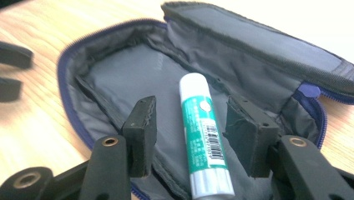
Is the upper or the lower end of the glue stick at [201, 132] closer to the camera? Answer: The lower end.
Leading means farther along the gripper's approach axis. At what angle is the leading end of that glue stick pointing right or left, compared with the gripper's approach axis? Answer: 4 degrees left.
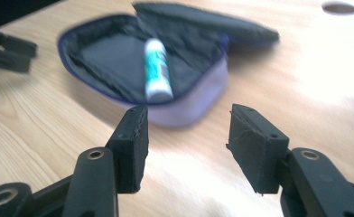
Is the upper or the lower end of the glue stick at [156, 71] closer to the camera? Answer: The lower end.
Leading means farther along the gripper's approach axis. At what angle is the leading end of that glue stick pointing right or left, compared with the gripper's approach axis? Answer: 6 degrees left.
